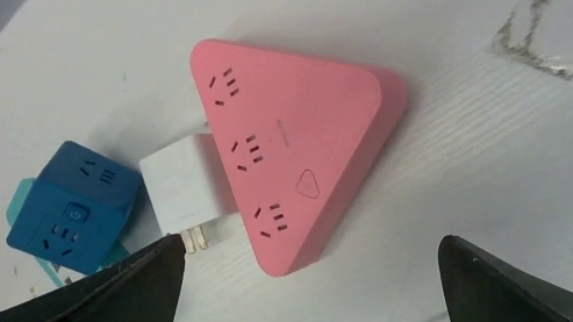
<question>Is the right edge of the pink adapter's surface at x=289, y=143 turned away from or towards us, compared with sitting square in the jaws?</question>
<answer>Towards us</answer>
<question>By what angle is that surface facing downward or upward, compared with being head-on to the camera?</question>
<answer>Downward by 6 degrees</answer>
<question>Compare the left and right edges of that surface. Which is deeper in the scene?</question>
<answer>The left edge</answer>
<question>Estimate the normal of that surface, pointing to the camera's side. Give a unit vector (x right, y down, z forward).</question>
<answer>(-0.60, 0.12, -0.79)</answer>
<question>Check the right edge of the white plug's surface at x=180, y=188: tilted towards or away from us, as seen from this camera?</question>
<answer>Towards us</answer>
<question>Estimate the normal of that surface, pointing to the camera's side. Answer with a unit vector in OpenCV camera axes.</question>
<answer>(-0.48, 0.03, -0.88)</answer>
